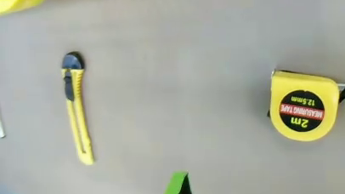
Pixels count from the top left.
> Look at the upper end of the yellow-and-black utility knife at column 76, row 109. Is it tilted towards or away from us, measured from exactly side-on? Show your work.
Ends: upper column 70, row 52; lower column 87, row 165
Axis, lower to upper (right, down, forward): (-0.04, -0.94, -0.33)
Result: towards us
